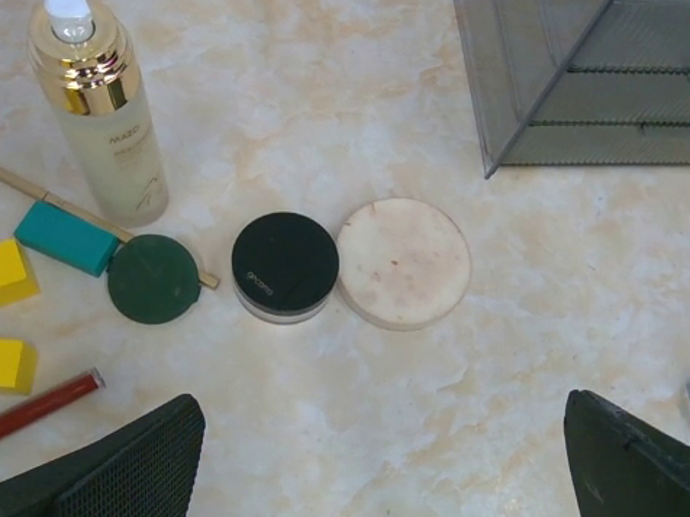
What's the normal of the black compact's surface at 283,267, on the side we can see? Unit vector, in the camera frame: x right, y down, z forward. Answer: [0.14, -0.37, -0.92]
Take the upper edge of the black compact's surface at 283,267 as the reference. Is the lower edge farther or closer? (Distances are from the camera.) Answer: closer
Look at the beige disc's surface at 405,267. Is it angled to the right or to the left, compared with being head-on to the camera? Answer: to the right
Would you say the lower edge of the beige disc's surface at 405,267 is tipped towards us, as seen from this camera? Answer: yes
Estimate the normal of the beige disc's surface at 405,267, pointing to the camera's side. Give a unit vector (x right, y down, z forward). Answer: [0.15, -0.38, -0.91]
